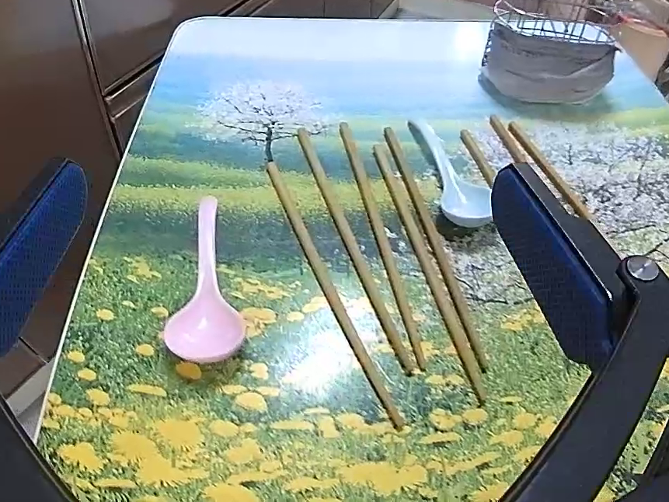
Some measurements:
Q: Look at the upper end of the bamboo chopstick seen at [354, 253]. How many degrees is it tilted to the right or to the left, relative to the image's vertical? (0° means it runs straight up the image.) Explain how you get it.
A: Ends: upper [299, 129]; lower [411, 373]
Result: left by 25°
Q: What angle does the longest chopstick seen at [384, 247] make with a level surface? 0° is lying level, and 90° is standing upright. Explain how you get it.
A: Ends: upper [342, 122]; lower [424, 369]
Axis, lower to upper (right, down, forward): x=-0.20, y=-0.83, z=0.52
Up: x=0.06, y=-0.54, z=-0.84
Result: 0°
